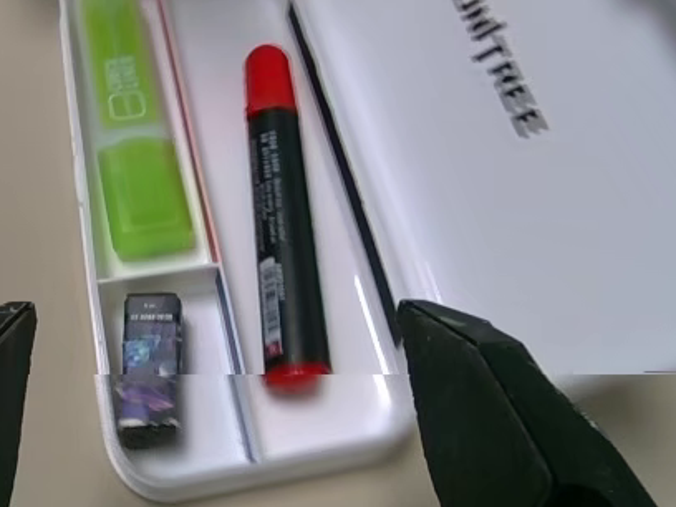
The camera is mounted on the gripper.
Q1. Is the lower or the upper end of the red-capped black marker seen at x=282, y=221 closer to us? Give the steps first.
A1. Ends: upper x=265, y=45; lower x=299, y=390
Axis, lower to upper (right, down, forward): [-0.12, -0.88, 0.47]
Result: Lower

